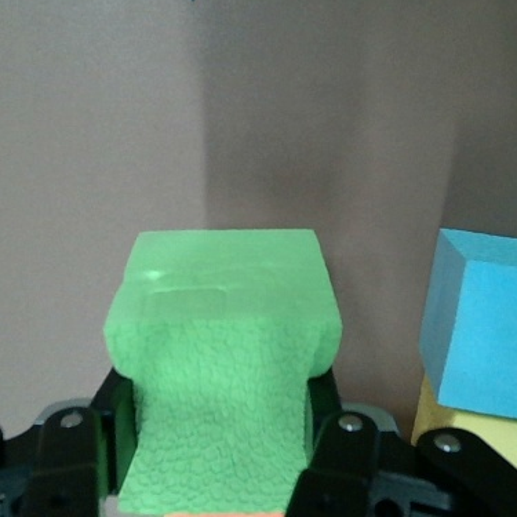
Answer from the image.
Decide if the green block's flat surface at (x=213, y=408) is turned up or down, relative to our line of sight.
Down
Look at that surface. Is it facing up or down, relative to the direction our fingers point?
Down
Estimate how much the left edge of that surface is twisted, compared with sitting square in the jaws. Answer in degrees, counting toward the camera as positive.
1
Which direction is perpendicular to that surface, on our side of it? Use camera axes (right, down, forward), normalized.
[0.02, 0.38, -0.93]
